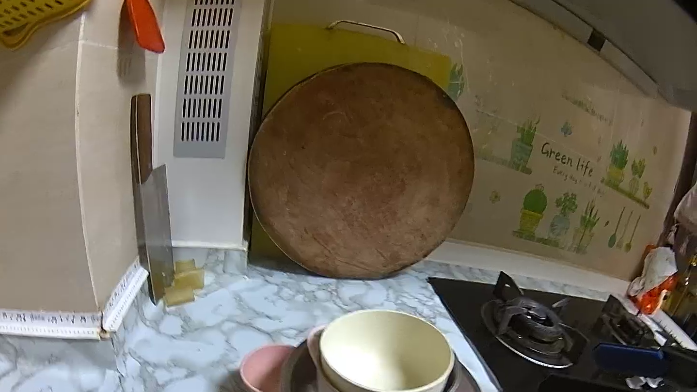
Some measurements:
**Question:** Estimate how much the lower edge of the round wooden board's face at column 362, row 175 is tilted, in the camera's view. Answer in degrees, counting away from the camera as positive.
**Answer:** 16

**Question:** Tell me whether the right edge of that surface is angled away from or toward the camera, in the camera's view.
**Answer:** away from the camera

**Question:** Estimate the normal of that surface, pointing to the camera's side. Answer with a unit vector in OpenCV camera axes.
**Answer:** (0.24, 0.32, -0.92)

